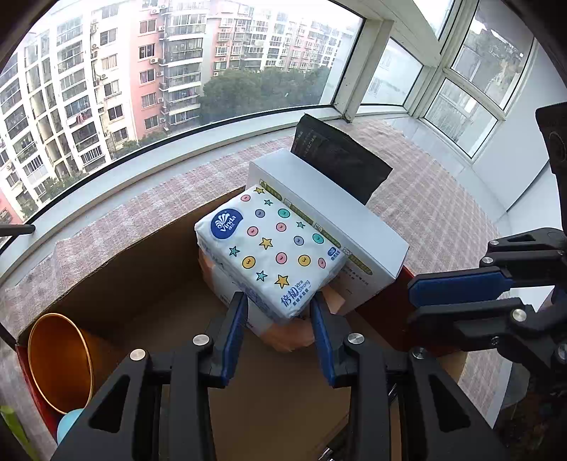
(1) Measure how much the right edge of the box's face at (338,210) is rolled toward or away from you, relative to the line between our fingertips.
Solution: away from me by 9 degrees
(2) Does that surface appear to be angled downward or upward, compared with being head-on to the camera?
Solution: upward
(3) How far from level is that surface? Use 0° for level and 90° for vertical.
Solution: 2 degrees
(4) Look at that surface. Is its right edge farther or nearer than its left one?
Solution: farther
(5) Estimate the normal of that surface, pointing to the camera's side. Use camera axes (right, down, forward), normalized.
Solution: [0.19, -0.60, -0.78]
